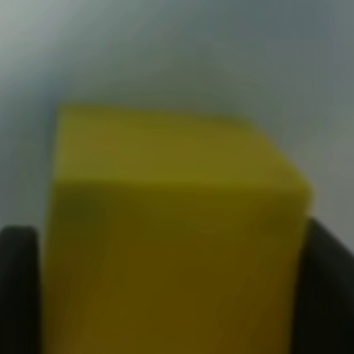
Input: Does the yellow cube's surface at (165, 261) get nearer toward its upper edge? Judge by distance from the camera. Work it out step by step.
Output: Normal (right, down, forward): [0.13, 0.36, -0.92]
Result: Yes.
